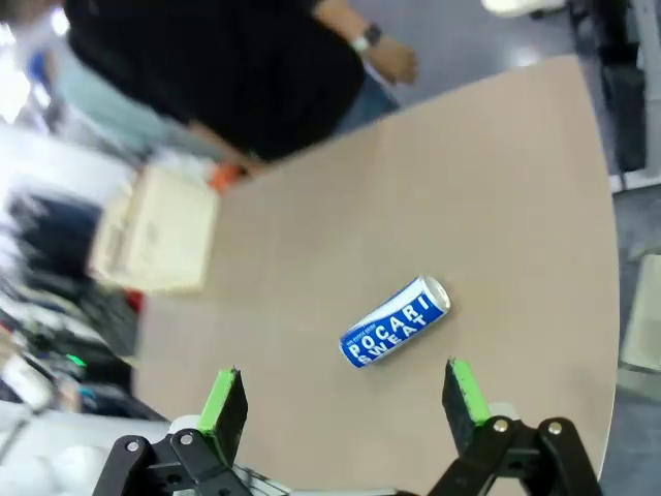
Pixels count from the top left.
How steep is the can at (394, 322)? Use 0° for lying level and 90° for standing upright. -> 1 deg
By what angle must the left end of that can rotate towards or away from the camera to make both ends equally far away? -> turn it towards the camera by 25 deg
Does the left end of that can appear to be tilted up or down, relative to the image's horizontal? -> down
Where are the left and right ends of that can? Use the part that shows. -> (345, 356) and (443, 287)
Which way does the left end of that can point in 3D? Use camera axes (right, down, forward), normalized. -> [-0.68, 0.60, 0.42]
